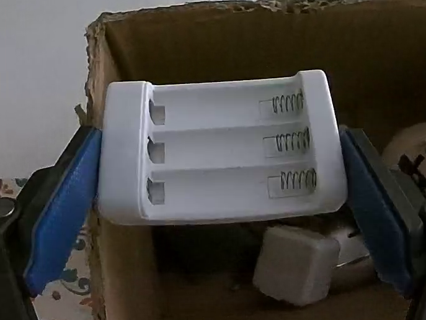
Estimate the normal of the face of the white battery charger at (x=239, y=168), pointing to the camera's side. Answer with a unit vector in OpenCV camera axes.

(-0.14, -0.32, -0.94)

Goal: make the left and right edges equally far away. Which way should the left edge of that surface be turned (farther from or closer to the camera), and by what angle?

turn it 4 degrees closer to the camera

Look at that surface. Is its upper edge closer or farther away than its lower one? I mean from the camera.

farther away

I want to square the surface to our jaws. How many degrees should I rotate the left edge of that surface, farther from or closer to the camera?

turn it 8 degrees closer to the camera

